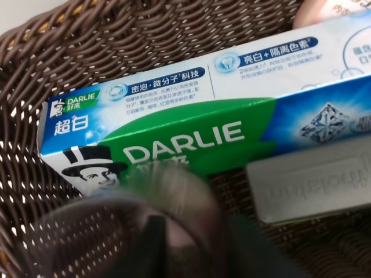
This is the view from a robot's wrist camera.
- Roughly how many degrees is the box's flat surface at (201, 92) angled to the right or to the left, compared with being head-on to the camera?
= Left by 13 degrees.
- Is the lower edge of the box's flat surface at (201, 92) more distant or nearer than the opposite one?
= Nearer.
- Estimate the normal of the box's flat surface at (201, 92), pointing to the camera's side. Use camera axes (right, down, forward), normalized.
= [-0.22, -0.48, -0.85]
